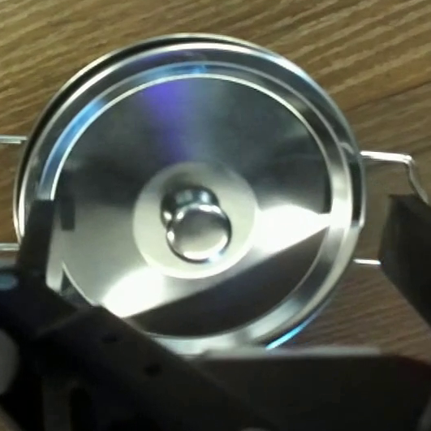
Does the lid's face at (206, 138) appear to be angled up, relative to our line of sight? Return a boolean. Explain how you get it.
Normal (right, down, forward): x=0.16, y=0.34, z=-0.93
Result: False
